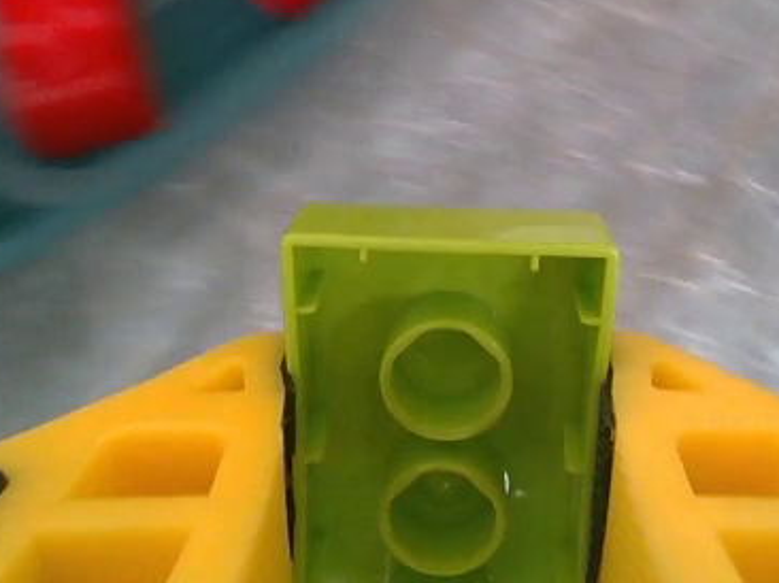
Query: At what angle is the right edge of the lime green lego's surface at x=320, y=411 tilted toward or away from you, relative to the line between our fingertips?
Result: away by 1°
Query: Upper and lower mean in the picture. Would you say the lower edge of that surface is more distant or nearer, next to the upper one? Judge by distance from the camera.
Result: more distant
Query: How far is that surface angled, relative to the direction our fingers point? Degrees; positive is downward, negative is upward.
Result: -18
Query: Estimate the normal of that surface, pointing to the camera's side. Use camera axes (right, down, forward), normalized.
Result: (-0.05, 0.38, -0.92)
